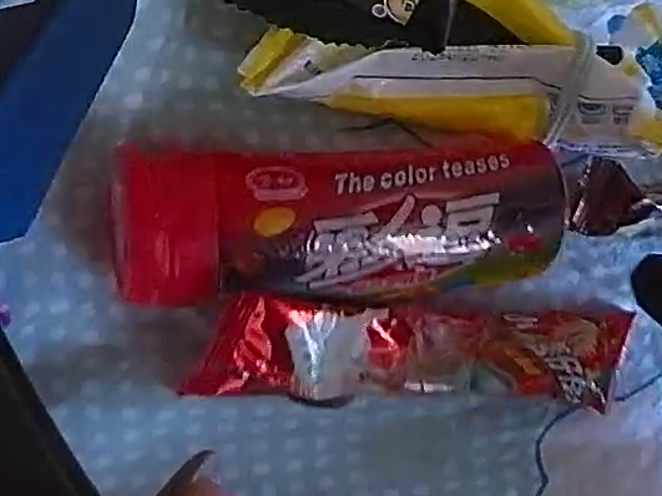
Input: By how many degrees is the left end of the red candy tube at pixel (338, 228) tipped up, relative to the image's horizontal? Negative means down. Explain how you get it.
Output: Ends: left (110, 215); right (567, 212)
Result: 0
